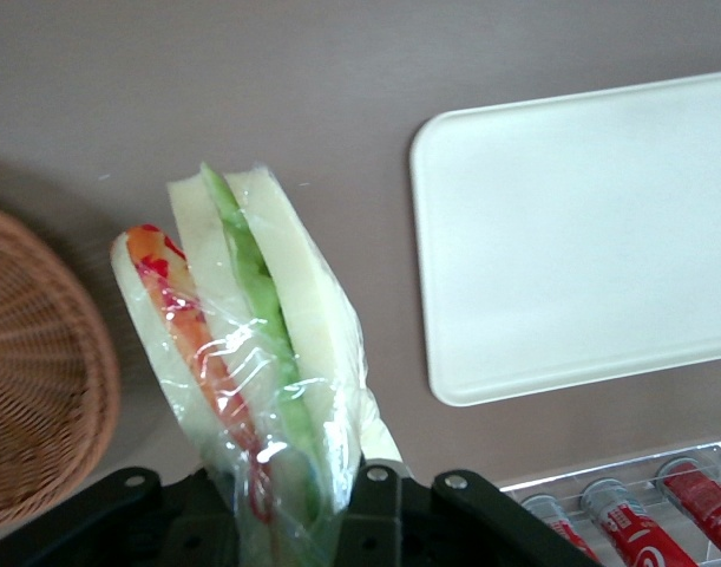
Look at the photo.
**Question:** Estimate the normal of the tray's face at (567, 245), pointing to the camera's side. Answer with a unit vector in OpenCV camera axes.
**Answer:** (0.14, 0.32, -0.94)

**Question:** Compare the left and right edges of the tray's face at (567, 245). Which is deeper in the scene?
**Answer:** right

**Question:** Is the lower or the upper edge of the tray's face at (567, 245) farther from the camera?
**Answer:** lower

